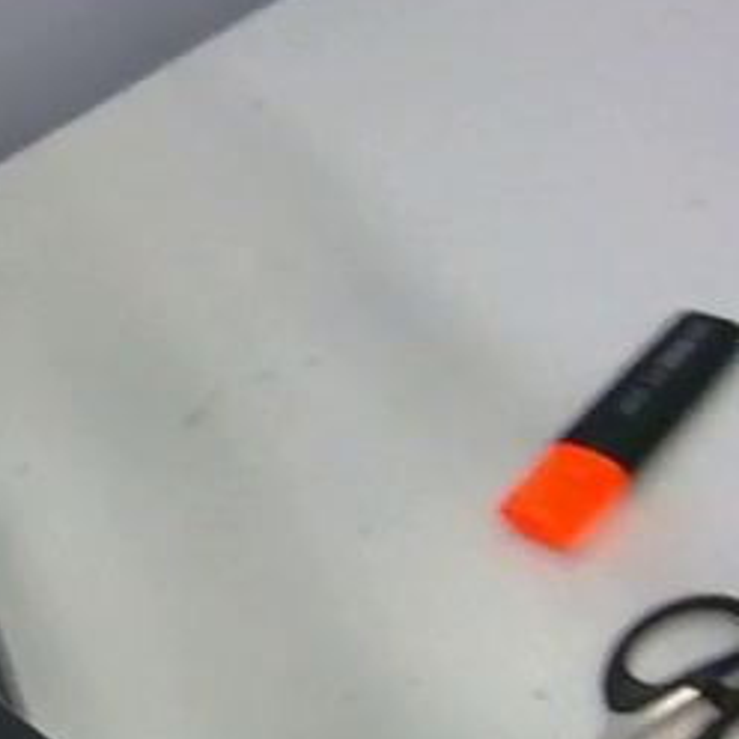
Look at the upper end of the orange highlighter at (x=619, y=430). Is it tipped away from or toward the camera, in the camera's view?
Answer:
Away
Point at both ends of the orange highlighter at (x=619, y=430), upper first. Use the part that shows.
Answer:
(x=719, y=316) and (x=527, y=537)
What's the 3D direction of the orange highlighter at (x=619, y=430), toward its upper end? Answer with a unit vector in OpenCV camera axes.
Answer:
[0.58, -0.68, 0.45]
